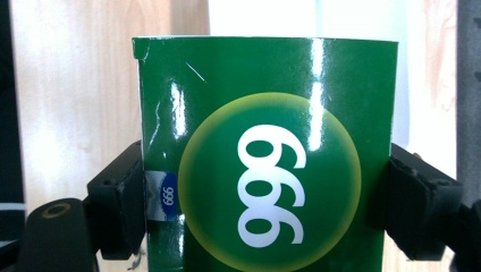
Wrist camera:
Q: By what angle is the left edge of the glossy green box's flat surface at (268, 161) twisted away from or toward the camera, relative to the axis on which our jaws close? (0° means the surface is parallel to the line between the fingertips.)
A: 1° toward
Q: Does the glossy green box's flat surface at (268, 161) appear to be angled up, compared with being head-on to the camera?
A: no
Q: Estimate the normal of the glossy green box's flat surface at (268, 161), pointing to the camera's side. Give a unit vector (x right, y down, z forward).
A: [0.02, 0.15, -0.99]
